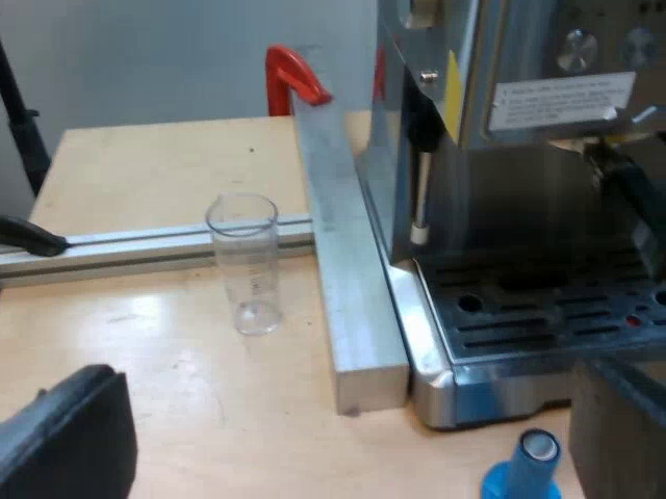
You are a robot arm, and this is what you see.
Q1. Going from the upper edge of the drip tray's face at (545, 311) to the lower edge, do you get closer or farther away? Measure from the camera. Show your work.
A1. Normal (right, down, forward): (-0.01, -0.75, -0.66)
Result: closer

